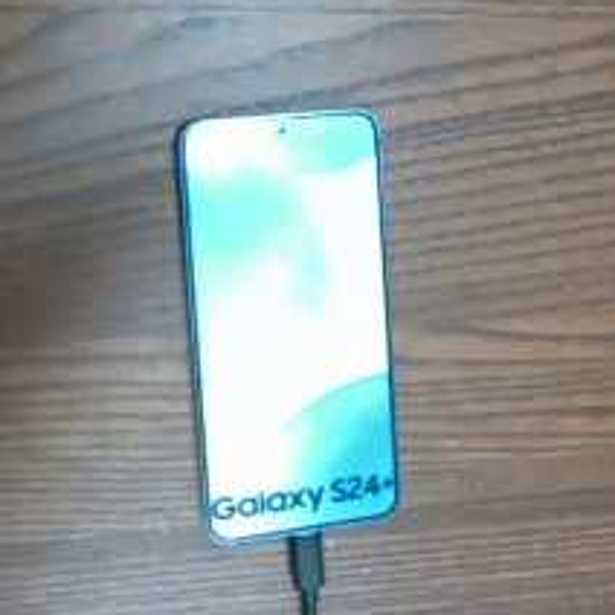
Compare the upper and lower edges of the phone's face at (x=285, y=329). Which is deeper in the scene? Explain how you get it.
Normal (right, down, forward): [0.23, 0.22, -0.95]
Result: Lower.
